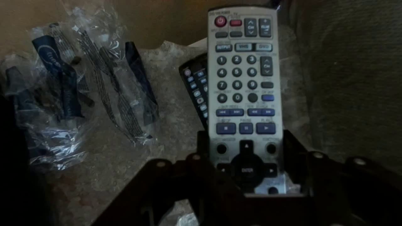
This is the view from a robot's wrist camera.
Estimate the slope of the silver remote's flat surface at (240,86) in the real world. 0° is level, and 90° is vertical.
5 degrees

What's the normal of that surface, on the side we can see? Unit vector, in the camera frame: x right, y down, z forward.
[-0.08, -0.07, -0.99]

